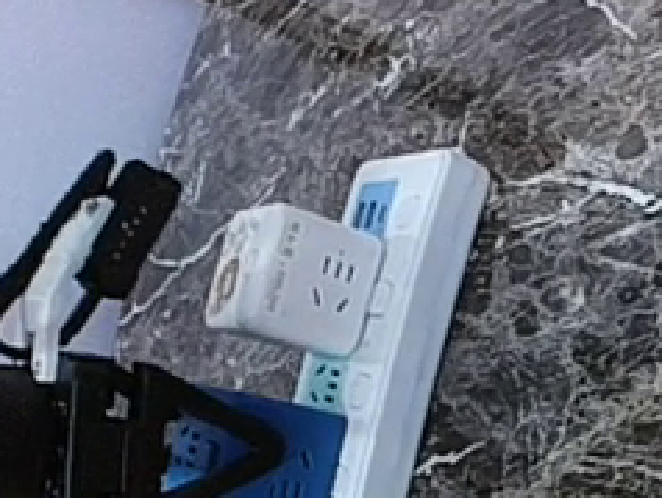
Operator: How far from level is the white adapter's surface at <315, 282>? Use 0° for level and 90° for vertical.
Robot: 84°
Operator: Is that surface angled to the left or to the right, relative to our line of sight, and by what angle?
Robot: 24° to the right
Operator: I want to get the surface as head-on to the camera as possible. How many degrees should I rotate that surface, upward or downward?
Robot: turn it 3° downward
